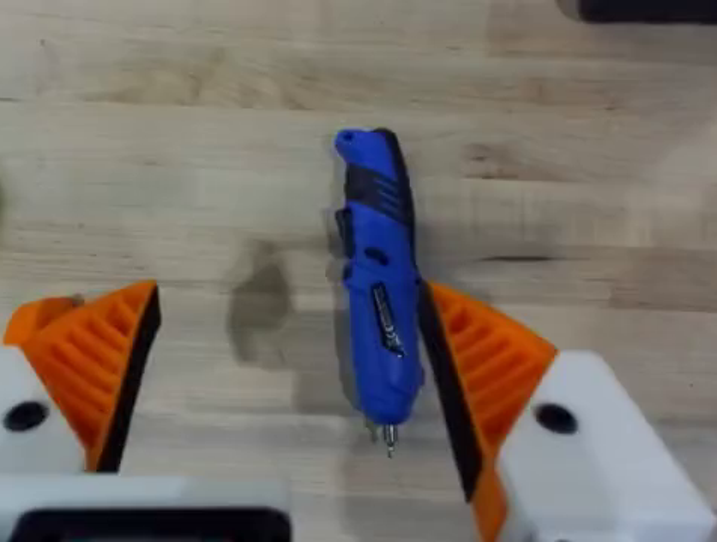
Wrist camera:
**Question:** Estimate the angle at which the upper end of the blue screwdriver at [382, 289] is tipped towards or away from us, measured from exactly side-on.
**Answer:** 1° away

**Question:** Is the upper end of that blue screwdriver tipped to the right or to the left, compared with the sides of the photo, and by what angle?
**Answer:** 4° left

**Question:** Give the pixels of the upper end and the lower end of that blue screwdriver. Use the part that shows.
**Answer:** [372, 126] and [393, 456]

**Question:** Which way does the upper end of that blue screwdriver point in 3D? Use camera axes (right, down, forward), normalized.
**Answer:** (-0.06, -1.00, 0.05)

